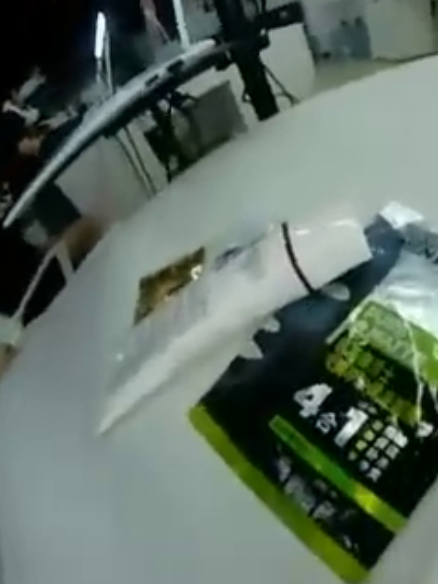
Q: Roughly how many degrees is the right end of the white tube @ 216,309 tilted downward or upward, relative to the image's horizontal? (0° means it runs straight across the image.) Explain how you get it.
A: Ends: right 361,225; left 89,416
Result: upward by 35°
